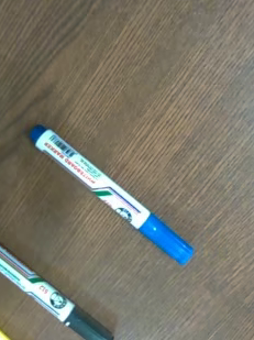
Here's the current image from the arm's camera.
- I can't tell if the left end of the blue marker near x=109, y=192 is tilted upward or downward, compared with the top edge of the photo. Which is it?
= Up.
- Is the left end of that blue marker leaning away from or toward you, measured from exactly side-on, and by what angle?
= 1 deg away.
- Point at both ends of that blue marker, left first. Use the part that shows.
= x=33, y=128 and x=189, y=258
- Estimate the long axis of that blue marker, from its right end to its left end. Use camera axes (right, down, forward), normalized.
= (-0.77, -0.63, 0.02)
